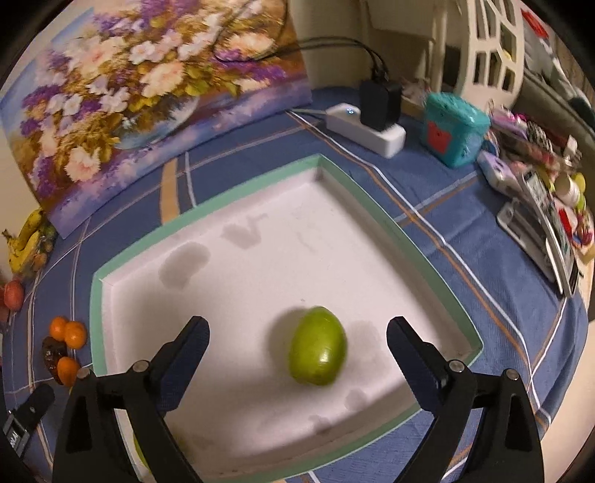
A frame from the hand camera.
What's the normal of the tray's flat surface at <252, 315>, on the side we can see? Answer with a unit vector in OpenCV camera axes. (-0.12, -0.56, -0.82)
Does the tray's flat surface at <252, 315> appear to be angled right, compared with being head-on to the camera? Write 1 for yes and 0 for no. 0
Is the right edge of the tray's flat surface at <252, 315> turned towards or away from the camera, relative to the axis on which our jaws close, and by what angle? 7° towards.
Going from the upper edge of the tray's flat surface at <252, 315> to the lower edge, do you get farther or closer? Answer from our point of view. Closer.
